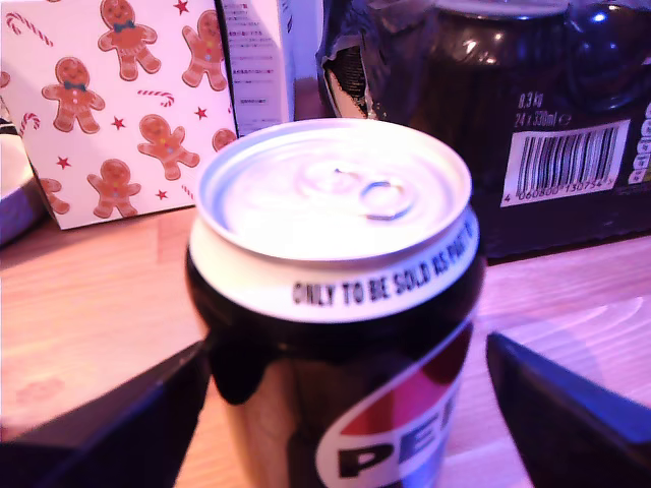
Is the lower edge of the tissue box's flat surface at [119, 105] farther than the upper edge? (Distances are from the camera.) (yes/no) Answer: Yes.
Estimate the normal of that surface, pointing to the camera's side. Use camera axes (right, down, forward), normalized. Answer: (0.30, 0.57, -0.77)
